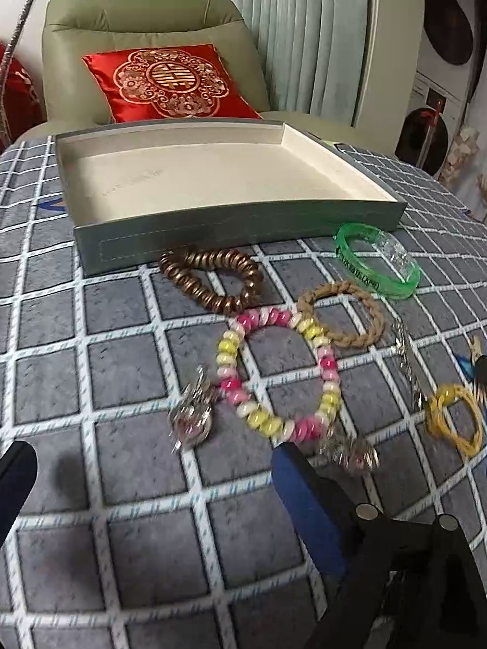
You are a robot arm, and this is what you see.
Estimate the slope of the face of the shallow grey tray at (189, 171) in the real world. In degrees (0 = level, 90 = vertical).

1 deg

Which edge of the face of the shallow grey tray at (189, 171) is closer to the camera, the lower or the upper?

The lower edge

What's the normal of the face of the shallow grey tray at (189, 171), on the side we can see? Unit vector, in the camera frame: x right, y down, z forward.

(0.21, -0.63, -0.75)

